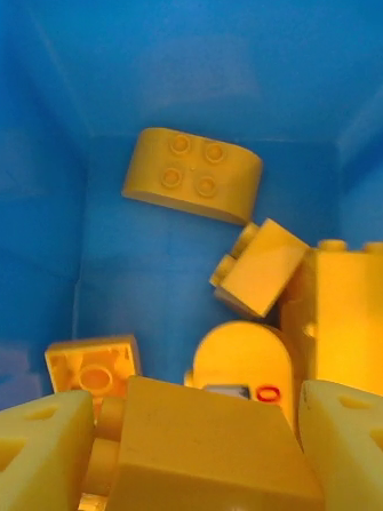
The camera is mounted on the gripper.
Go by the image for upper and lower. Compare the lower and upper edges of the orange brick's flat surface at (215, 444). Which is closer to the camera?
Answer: lower
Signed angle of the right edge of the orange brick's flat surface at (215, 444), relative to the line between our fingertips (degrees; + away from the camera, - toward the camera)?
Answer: 14
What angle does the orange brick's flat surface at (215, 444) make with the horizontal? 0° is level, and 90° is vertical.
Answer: 69 degrees
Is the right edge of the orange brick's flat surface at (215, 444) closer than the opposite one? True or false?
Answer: false
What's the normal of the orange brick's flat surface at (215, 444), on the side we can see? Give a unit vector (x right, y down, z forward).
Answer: [0.22, -0.95, -0.21]
